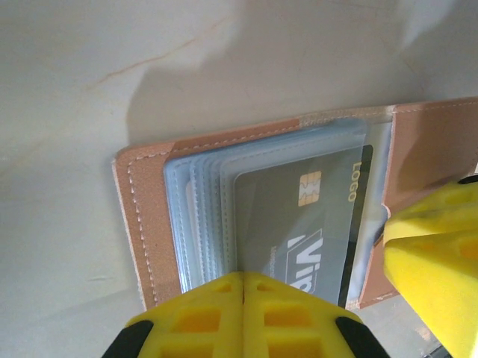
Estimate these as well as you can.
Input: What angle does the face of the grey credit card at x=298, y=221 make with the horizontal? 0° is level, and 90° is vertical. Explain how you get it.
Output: Normal (right, down, forward): (0.48, 0.33, -0.81)
Up: (0.47, 0.35, -0.81)
Result: 1 deg
